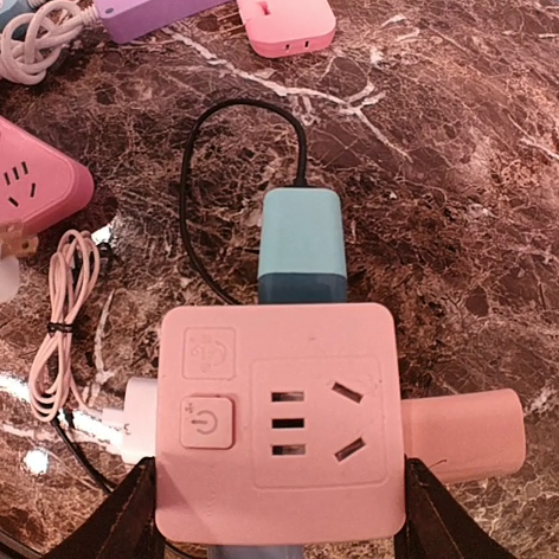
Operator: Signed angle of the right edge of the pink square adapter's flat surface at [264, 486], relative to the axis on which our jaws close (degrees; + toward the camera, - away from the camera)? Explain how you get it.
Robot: Normal (right, down, forward): [0.00, -0.40, -0.92]
Line between the fingertips: [1.00, -0.01, -0.01]
Result: -1
